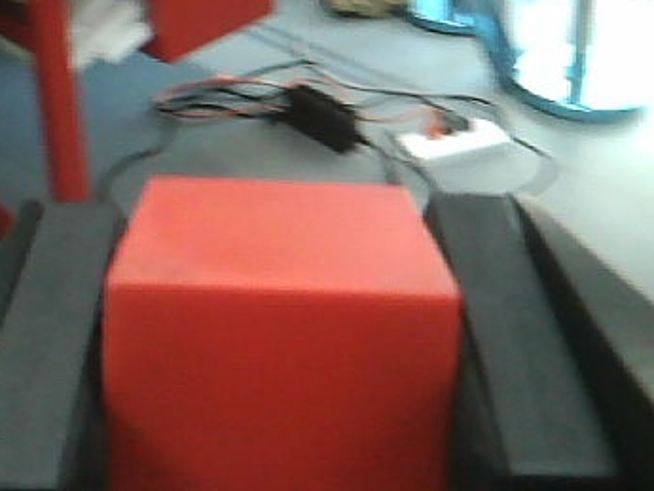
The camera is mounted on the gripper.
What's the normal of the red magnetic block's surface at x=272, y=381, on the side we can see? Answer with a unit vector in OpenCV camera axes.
(0.08, 0.45, -0.89)
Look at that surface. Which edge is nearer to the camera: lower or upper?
Upper
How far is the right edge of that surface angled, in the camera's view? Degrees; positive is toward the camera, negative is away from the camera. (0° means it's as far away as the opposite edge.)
-2
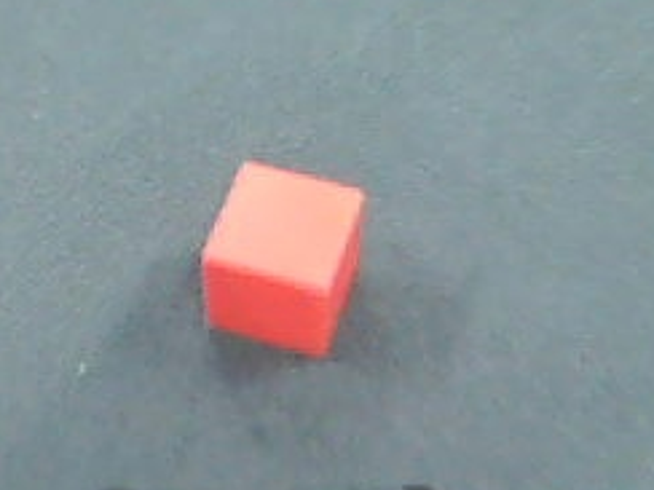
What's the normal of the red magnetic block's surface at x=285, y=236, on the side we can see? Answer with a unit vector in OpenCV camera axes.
(0.05, -0.64, -0.77)
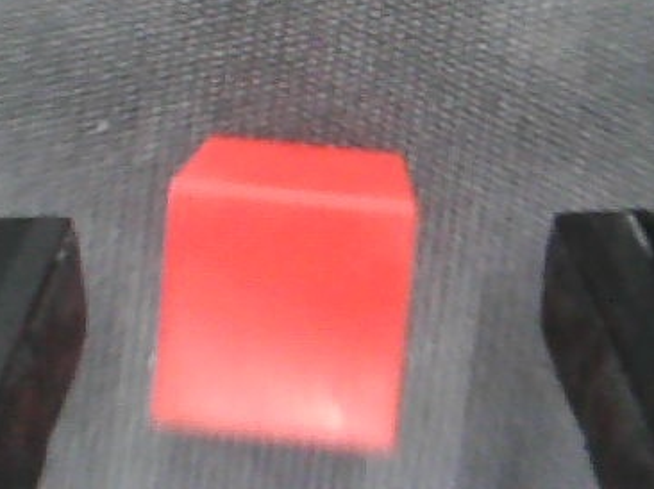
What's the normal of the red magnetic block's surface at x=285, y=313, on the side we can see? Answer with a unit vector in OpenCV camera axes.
(0.00, 0.25, -0.97)
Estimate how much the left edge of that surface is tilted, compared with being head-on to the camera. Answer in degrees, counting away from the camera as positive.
3
